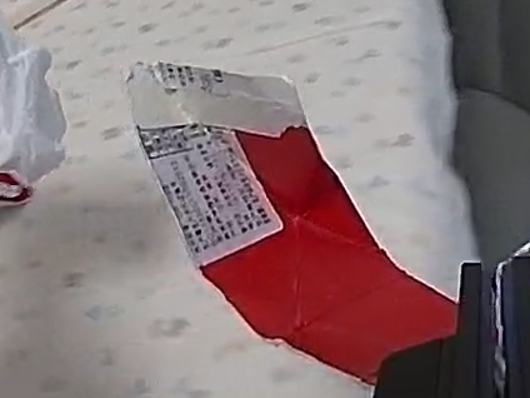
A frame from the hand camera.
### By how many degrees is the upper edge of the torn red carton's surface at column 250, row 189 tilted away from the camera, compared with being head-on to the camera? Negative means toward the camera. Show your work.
Normal (right, down, forward): [-0.01, -0.20, -0.98]
Result: 12

